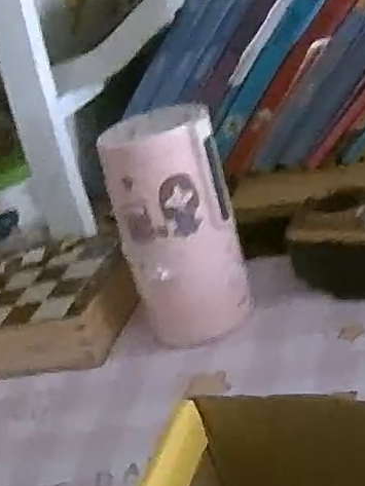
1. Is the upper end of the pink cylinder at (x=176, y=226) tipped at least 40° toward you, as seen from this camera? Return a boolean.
False
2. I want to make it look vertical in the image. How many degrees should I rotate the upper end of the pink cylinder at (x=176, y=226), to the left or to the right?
Turn it to the right by 14°
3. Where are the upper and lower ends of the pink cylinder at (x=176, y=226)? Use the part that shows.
(x=150, y=110) and (x=207, y=342)
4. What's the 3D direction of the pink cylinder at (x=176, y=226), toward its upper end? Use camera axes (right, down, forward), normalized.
(-0.25, -0.90, -0.36)
